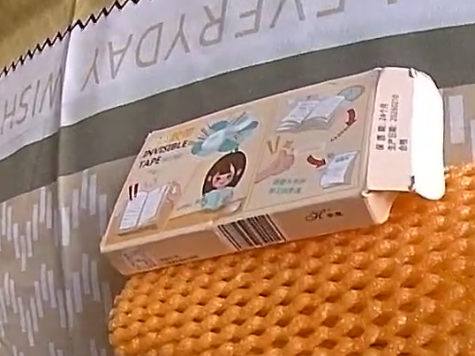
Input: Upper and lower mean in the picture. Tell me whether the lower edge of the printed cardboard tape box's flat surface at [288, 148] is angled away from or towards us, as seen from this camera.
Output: Towards
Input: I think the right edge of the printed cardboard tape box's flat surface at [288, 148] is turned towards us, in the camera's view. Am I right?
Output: Yes
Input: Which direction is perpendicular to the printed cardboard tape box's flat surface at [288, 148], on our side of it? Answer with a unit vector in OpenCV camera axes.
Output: (-0.47, -0.68, -0.56)
